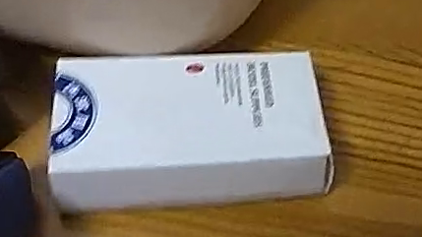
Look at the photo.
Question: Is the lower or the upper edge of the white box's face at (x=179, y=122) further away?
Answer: the upper edge

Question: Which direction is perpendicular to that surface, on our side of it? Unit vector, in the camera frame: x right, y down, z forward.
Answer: (0.00, -0.56, -0.83)

